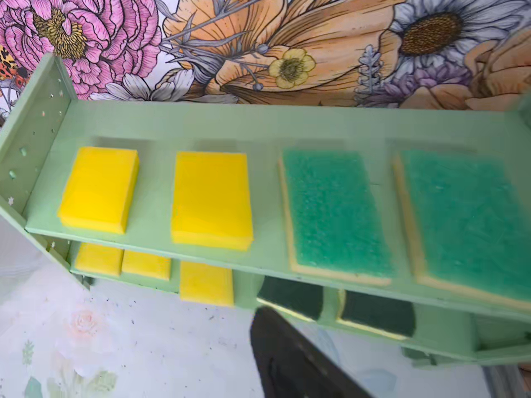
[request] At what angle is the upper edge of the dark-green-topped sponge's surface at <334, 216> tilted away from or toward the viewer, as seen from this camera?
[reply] away from the viewer by 30°
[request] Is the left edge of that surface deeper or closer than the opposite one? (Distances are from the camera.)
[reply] closer
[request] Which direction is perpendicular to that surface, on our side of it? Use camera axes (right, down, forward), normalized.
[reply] (0.19, -0.50, -0.84)
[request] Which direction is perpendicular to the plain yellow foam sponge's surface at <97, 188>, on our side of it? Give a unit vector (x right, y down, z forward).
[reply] (0.22, -0.46, -0.86)
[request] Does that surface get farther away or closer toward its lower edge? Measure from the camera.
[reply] closer
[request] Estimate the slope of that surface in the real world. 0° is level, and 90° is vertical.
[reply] 2°
